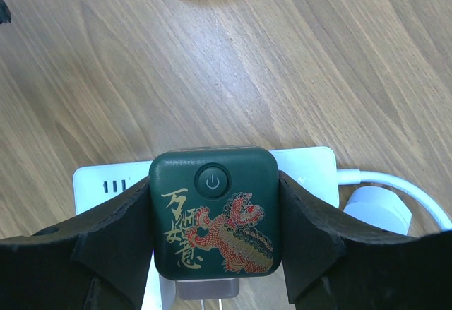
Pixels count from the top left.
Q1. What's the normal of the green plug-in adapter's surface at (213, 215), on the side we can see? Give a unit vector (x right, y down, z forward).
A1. (0.02, 0.05, -1.00)

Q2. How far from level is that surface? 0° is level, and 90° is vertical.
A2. 5°

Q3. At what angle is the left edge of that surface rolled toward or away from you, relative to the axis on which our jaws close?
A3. 2° toward me

